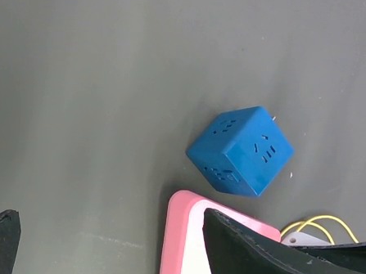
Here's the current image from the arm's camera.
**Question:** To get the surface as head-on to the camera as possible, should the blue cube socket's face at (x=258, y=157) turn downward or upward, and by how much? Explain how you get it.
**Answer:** Normal (right, down, forward): [0.53, -0.06, -0.84]
Result: 0°.

